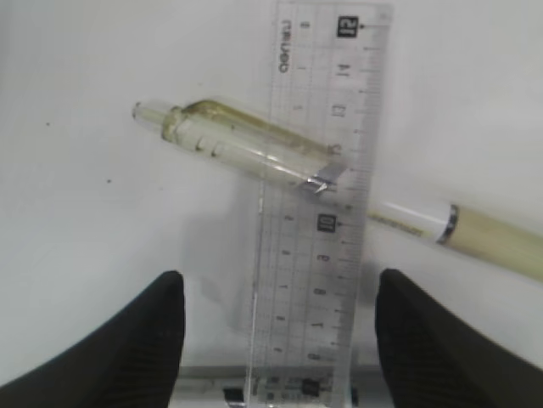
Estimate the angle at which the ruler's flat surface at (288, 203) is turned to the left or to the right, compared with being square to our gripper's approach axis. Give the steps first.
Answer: Normal (right, down, forward): [-0.21, 0.21, -0.96]
Fingers: [0.01, -0.39, 0.92]
Result: 12° left
